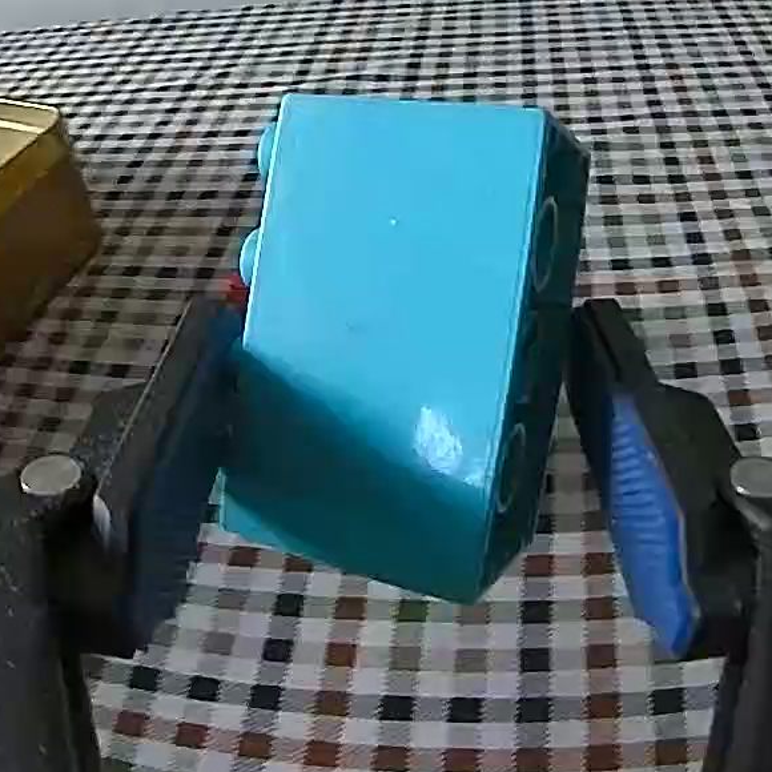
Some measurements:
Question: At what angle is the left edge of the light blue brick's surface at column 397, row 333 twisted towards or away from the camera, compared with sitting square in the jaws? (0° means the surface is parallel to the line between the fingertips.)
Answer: 21 degrees away from the camera

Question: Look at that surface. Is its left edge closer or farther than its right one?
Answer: Farther

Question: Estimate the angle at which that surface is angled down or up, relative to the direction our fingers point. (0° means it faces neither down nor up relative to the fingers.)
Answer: 27 degrees up

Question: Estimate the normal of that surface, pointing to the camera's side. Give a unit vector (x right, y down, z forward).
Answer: (-0.38, 0.12, -0.92)

